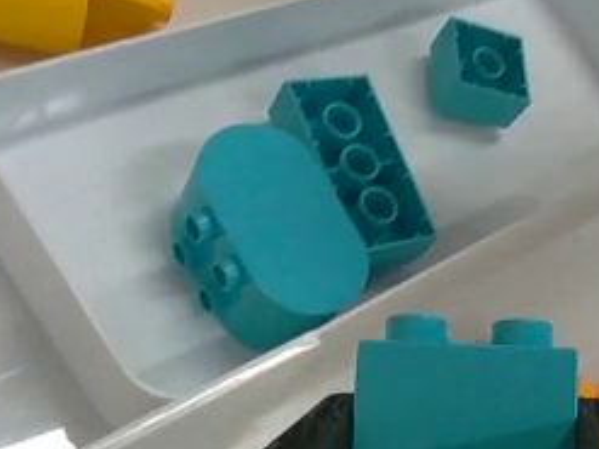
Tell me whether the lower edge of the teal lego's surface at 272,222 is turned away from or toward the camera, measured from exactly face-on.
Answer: toward the camera
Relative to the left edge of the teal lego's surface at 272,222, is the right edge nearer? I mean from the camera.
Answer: no
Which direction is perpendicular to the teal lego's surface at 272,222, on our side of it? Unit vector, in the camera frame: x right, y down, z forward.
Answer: x=0.32, y=-0.47, z=-0.82
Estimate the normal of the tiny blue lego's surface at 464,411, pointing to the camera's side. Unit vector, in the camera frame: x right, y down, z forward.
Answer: x=-0.15, y=-0.21, z=-0.97
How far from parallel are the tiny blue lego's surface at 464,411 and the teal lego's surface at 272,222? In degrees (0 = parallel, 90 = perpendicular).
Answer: 32°
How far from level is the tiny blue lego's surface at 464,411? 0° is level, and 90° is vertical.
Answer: 32°
